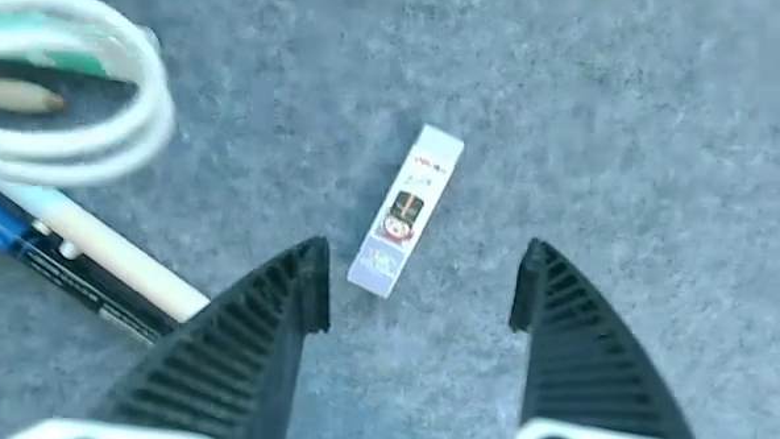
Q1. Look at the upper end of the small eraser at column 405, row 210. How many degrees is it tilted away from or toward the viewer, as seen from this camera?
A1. Toward by 4 deg.

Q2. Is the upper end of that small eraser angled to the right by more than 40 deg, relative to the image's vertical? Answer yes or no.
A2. No.

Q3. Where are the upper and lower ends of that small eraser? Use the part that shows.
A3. column 444, row 132 and column 366, row 289

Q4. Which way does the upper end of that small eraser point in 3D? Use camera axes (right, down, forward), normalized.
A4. (0.44, -0.89, -0.09)

